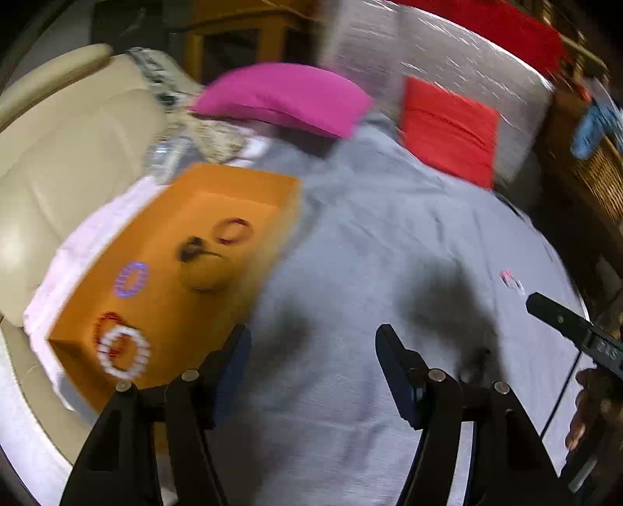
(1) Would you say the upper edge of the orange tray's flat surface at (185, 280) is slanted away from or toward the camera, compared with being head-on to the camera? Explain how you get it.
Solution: Normal (right, down, forward): (0.07, -0.67, -0.73)
Result: Away from the camera.
